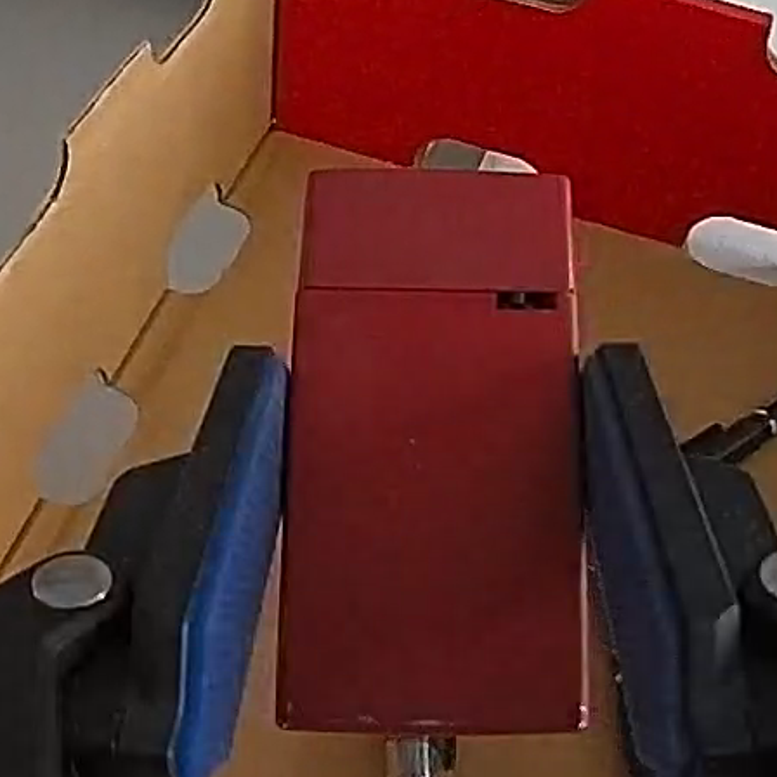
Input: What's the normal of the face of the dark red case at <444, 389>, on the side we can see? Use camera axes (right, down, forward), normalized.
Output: x=-0.02, y=-0.30, z=-0.95
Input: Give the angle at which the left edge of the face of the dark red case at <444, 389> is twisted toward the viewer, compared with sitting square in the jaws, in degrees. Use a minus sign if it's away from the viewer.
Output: 0
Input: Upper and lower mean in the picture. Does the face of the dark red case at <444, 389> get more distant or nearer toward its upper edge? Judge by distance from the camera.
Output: more distant
